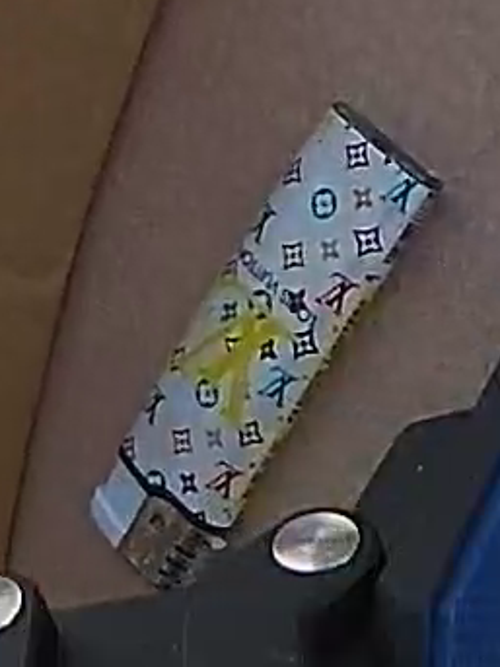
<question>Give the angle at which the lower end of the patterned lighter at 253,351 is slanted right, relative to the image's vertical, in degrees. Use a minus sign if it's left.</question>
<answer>-29</answer>
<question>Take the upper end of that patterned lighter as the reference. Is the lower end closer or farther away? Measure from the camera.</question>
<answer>Farther away</answer>
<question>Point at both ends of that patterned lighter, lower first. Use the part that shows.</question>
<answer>139,574 and 380,132</answer>
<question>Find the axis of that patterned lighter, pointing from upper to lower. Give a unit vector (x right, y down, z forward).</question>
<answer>x=-0.49, y=0.82, z=0.30</answer>
